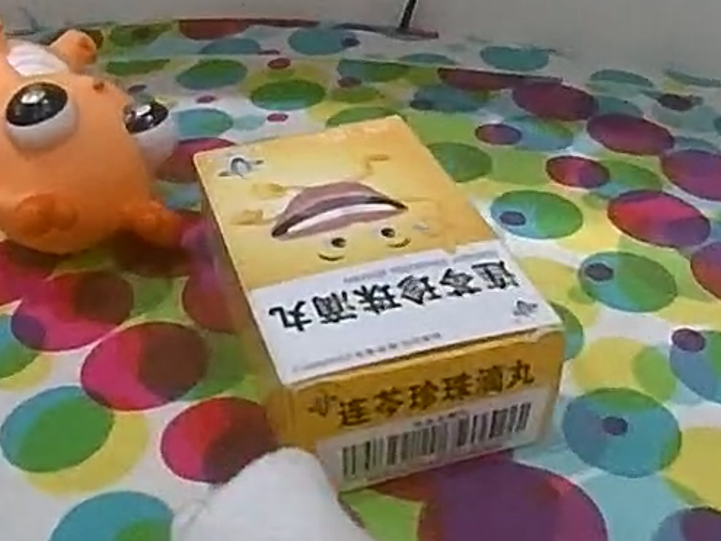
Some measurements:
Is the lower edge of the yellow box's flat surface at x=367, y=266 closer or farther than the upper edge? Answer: closer
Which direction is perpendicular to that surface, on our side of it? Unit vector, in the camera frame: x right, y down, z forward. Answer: x=-0.02, y=-0.81, z=-0.59
